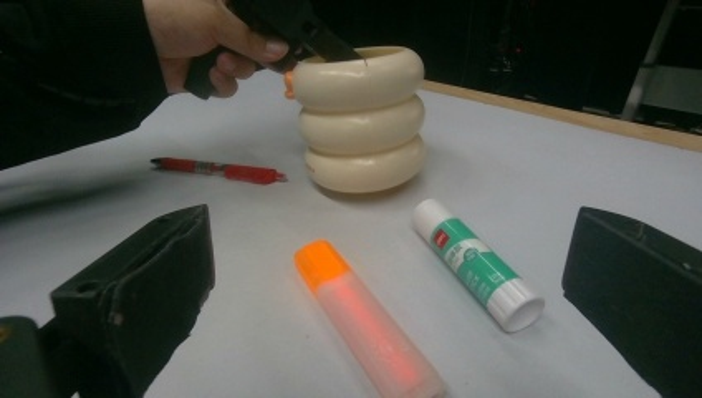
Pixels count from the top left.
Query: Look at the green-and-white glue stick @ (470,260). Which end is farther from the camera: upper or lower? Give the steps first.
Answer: Ends: lower (531,324); upper (417,205)
Axis, upper to lower (right, down, forward): (0.36, 0.51, -0.78)
Result: Upper
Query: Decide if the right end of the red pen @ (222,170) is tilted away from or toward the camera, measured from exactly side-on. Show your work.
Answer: Ends: right (285,178); left (151,161)
Axis, left to right (right, down, forward): (0.95, 0.13, -0.28)
Result: Toward
